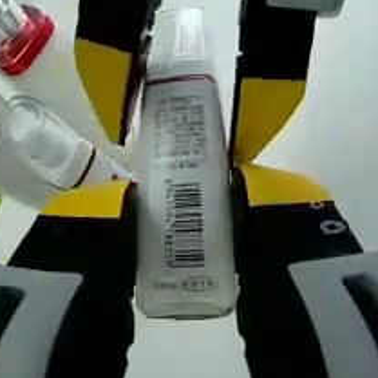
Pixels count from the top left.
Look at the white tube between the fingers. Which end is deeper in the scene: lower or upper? upper
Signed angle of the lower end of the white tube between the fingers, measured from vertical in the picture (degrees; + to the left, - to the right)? -2
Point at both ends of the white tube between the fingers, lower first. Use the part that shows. (186, 318) and (175, 11)
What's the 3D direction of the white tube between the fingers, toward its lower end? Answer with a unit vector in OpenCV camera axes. (0.04, 0.90, -0.44)
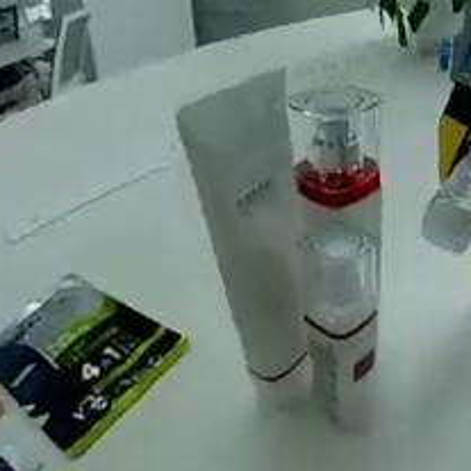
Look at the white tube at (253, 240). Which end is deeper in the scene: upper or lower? lower
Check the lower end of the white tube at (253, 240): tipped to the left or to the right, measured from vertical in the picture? right
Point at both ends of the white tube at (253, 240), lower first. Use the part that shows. (284, 402) and (227, 78)
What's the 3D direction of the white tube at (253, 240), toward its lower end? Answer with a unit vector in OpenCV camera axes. (0.17, 0.86, 0.48)
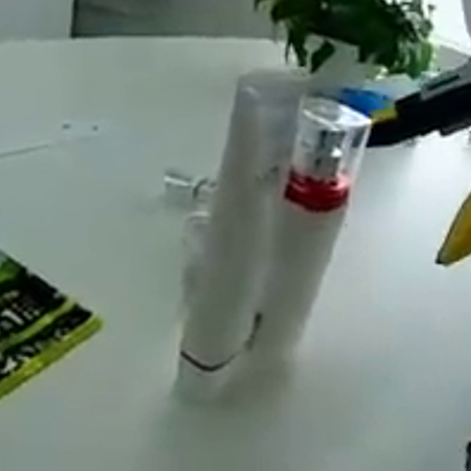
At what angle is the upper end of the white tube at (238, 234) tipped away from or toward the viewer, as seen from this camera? 33 degrees toward
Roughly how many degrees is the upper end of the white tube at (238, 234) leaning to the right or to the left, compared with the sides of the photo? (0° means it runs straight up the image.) 13 degrees right
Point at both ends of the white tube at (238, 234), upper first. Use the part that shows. (273, 67) and (197, 401)
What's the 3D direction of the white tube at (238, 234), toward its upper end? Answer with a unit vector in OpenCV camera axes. (0.19, -0.85, -0.49)
